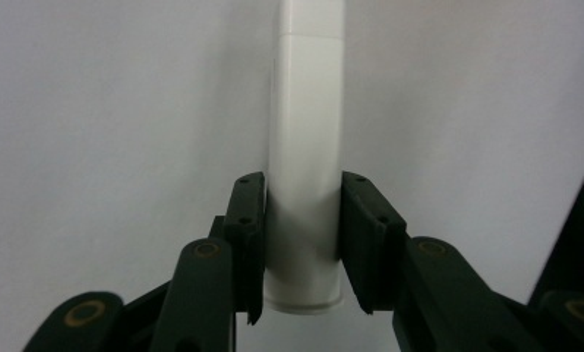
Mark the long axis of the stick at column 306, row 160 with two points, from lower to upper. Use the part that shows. column 300, row 313 and column 312, row 0
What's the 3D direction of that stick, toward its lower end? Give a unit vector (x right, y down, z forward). x=-0.04, y=1.00, z=-0.01
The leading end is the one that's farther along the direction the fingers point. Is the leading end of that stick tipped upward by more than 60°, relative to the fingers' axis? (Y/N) Y
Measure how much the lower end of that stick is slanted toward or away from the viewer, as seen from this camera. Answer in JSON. {"direction": "toward", "degrees": 4}
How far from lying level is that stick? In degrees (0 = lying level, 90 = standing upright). 3°
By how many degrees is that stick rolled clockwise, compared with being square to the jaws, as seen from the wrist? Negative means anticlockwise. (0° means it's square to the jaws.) 2
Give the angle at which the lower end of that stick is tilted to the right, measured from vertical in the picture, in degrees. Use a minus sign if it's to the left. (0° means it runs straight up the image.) -2
